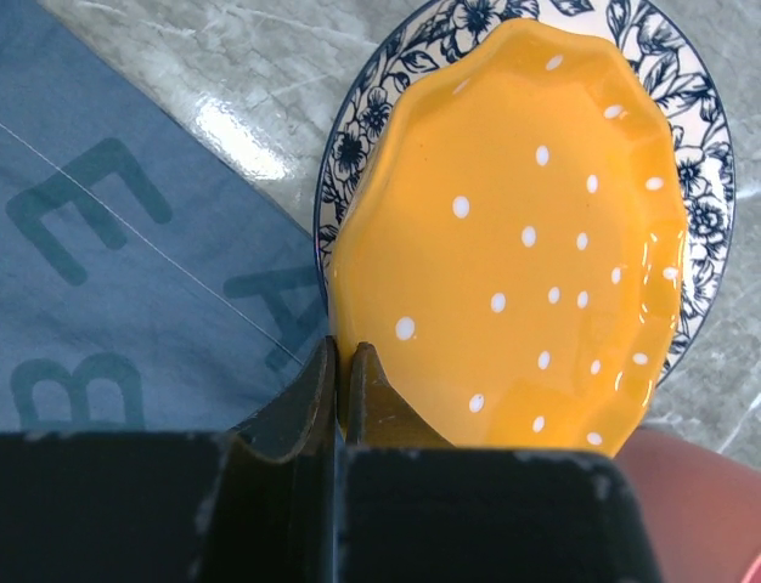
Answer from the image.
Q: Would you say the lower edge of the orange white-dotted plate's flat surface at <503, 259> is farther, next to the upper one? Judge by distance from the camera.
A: yep
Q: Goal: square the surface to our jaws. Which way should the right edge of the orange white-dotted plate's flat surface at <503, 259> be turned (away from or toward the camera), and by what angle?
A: turn it 30 degrees toward the camera
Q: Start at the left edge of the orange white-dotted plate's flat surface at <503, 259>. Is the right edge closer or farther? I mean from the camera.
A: farther
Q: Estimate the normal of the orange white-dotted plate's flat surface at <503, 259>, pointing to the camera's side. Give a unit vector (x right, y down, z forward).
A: x=0.51, y=0.17, z=-0.84
